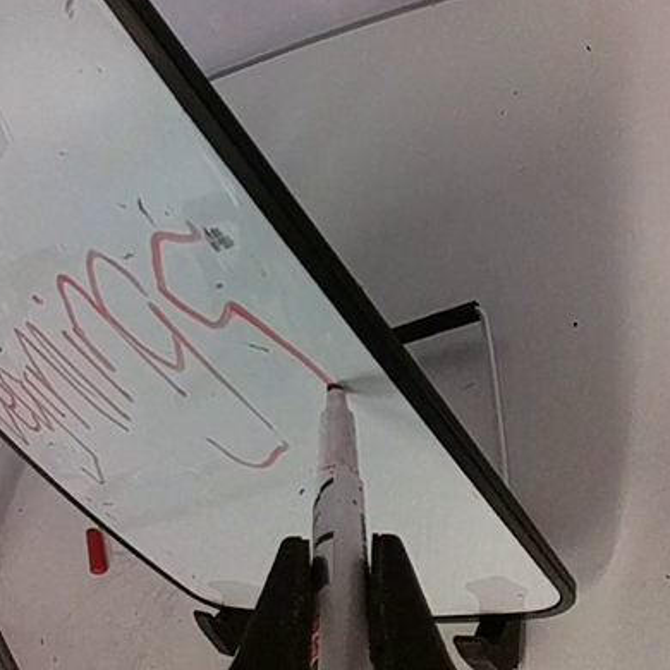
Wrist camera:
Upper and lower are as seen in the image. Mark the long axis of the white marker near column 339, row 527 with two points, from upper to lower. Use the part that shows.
column 337, row 385 and column 342, row 669
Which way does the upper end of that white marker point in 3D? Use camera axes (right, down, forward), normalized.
x=0.00, y=-0.36, z=0.93
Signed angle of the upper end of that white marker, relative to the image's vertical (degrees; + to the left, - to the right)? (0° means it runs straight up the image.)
1
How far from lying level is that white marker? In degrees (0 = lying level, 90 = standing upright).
28 deg.
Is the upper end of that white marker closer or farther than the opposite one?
Farther.
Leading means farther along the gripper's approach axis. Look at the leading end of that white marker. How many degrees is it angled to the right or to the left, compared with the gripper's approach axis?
To the left by 1 deg.
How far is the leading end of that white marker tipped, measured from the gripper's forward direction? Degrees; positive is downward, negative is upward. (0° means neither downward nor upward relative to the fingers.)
12
